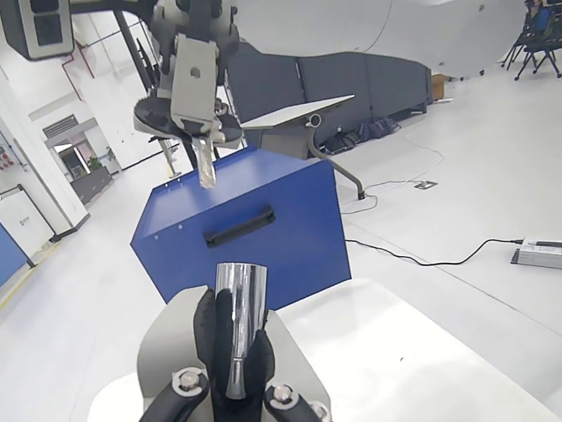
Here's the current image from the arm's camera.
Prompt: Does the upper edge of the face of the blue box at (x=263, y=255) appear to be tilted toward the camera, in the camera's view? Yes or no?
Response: Yes

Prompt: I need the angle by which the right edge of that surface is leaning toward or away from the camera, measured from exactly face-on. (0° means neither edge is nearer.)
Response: 13° away from the camera

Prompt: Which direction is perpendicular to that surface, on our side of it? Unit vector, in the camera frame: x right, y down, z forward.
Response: x=0.26, y=0.16, z=-0.95

